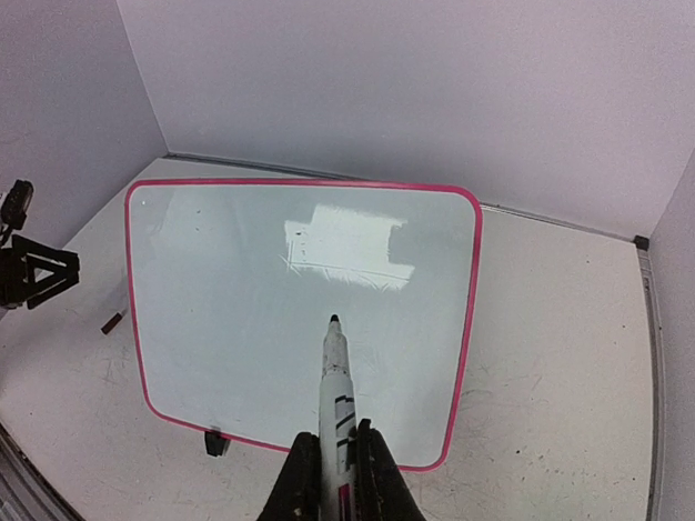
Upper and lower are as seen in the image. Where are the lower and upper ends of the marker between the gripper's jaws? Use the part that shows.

(337, 520) and (337, 314)

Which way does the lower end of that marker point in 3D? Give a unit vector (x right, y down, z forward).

[0.02, 0.45, -0.89]

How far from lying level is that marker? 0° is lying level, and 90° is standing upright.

20 degrees

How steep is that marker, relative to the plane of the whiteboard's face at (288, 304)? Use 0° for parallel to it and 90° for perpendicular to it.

70 degrees

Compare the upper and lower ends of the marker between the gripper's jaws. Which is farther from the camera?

Upper

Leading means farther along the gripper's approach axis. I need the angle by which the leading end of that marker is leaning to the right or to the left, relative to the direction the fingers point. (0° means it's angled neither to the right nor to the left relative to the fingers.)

0 degrees

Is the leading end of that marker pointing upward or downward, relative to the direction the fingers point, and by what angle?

0 degrees

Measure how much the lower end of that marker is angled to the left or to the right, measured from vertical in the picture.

0 degrees

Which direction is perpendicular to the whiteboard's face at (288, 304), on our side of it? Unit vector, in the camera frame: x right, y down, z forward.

[-0.18, 0.18, -0.97]

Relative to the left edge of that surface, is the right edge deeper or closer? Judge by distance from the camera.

Closer

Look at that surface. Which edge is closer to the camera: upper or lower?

Upper

